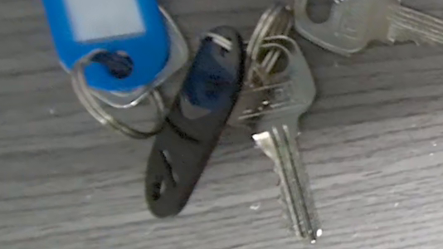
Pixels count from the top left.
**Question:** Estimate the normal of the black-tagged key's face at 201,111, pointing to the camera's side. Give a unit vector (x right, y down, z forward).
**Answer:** [-0.88, -0.12, -0.46]

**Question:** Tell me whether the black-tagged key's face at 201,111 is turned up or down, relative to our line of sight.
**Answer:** Up.

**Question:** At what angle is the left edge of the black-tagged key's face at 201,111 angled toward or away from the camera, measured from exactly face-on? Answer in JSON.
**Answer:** {"direction": "away", "degrees": 64}

